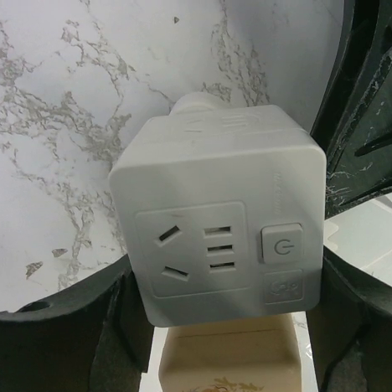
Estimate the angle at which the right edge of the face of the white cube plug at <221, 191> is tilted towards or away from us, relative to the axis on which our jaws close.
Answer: 6 degrees away
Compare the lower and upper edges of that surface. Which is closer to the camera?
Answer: Upper
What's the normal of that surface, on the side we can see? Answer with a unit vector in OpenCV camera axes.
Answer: [-0.02, 0.37, -0.93]
